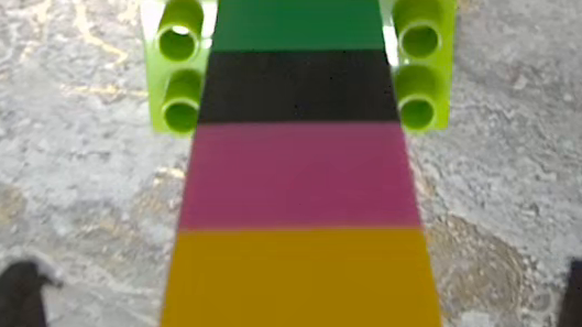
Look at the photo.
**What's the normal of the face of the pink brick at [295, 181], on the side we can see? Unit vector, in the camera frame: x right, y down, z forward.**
[-0.01, -0.74, -0.67]

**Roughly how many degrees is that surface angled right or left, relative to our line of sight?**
1 degree left

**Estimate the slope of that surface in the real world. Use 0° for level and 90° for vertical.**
87 degrees

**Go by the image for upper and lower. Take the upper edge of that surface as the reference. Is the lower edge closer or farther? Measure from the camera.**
Closer

